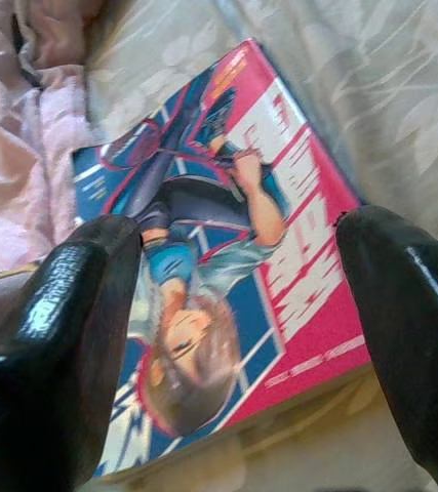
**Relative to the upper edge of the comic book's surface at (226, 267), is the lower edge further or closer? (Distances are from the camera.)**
Closer.

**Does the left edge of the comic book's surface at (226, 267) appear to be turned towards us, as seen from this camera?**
No.

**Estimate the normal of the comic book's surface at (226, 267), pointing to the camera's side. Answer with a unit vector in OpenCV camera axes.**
x=-0.55, y=-0.41, z=-0.73

